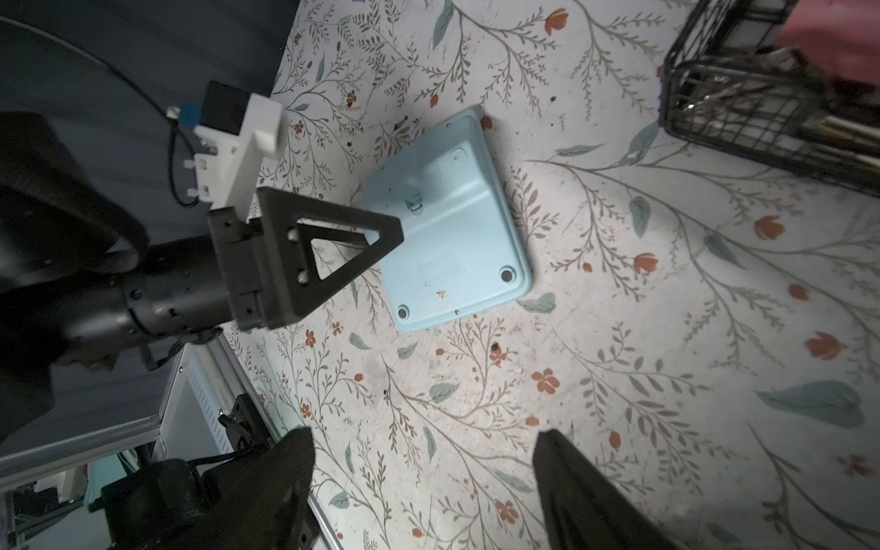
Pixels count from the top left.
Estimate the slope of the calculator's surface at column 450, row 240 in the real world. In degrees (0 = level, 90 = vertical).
11 degrees

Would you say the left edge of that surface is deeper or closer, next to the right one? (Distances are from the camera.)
Deeper

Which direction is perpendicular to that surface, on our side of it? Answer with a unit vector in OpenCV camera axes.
(-0.43, 0.16, -0.89)

